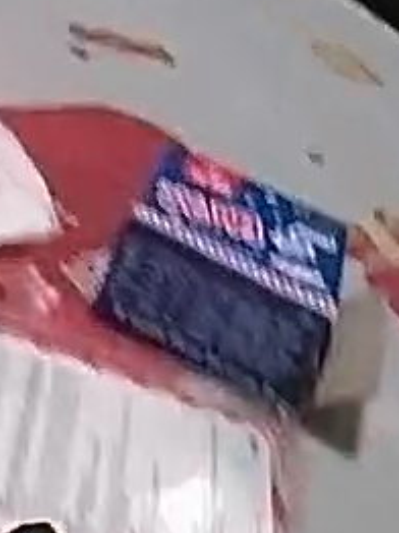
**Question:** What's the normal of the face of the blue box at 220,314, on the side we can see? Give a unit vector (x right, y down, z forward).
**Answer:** (-0.16, 0.36, -0.92)

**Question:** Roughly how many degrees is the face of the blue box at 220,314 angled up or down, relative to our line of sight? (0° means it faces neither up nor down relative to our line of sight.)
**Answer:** Down by 23°.

